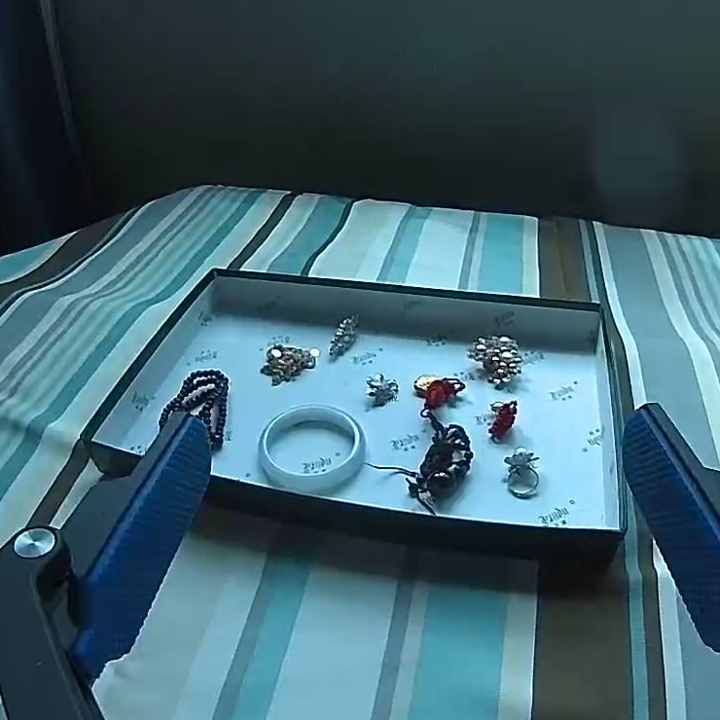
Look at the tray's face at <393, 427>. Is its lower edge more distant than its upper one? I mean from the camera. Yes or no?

no

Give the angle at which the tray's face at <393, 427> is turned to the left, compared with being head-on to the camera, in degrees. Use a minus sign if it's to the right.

3

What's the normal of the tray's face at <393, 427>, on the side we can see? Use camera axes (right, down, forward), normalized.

[-0.07, -0.76, -0.65]

